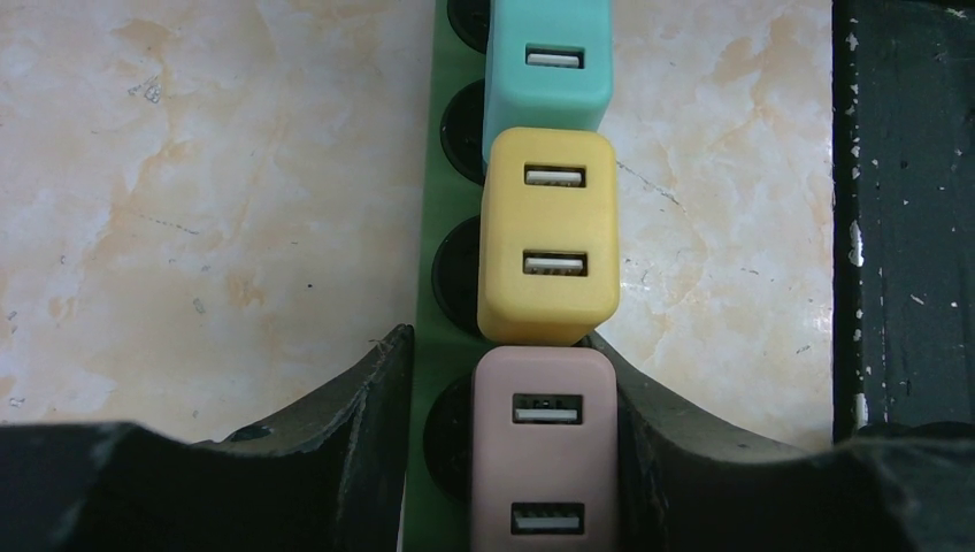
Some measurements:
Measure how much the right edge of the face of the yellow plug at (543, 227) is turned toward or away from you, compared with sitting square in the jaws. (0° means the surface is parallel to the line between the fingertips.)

2 deg away

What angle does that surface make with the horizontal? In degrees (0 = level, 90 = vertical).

3 deg

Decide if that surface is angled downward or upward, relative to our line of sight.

up

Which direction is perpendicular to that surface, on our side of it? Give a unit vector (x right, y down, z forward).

x=0.02, y=-0.23, z=-0.97

